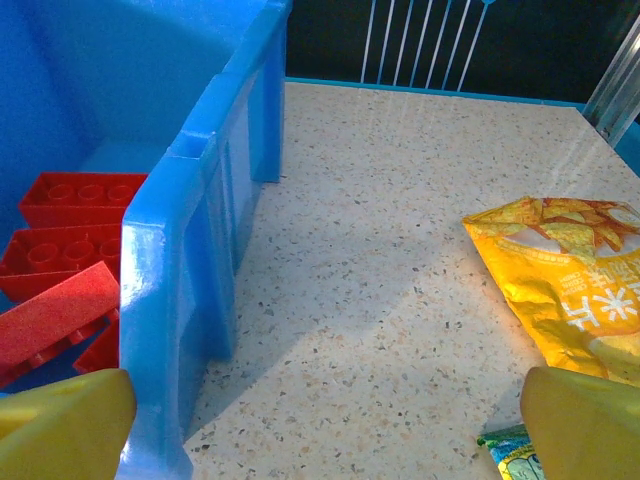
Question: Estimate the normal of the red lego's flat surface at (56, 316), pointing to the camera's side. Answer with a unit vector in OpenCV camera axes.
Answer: (0.30, -0.03, -0.95)

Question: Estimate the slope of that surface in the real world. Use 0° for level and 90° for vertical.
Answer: 44°

